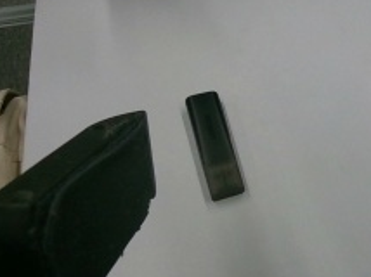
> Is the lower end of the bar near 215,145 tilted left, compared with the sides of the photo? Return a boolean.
False
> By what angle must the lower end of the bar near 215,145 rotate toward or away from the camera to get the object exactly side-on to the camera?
Turn it 32 deg away from the camera
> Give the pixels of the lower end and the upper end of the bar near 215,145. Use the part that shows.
228,197 and 201,93
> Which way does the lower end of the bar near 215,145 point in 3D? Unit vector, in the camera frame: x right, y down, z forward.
[0.17, 0.81, -0.56]
